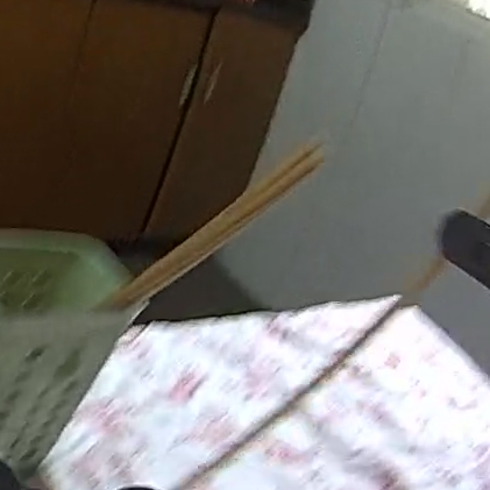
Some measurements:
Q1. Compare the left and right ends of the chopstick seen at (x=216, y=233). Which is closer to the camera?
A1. right

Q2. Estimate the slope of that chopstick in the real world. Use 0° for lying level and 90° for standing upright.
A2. 61 degrees

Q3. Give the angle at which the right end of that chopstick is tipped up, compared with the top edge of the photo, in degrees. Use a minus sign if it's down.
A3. 38

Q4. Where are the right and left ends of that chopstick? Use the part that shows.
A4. (x=322, y=145) and (x=105, y=315)

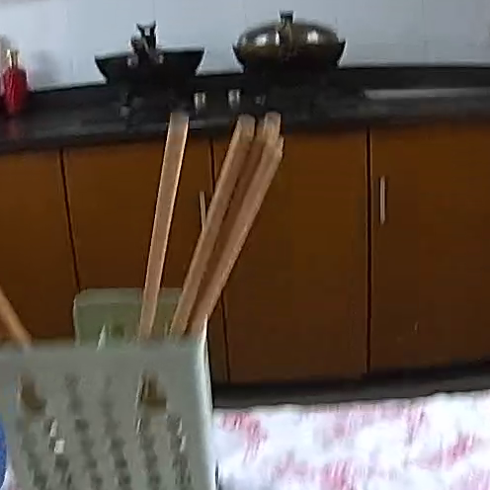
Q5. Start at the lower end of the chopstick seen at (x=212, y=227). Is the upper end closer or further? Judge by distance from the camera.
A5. closer

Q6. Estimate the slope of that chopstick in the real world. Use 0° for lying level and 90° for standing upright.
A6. 63 degrees

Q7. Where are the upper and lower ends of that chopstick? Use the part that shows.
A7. (x=252, y=116) and (x=174, y=338)

